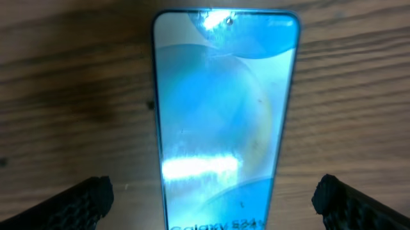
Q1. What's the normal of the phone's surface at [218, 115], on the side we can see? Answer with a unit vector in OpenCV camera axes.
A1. [0.14, 0.37, -0.92]

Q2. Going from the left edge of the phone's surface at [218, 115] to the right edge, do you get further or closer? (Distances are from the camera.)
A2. Further

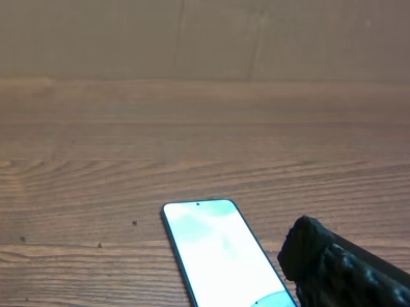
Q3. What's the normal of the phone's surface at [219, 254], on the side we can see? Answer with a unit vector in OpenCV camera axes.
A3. [0.14, -0.80, -0.58]

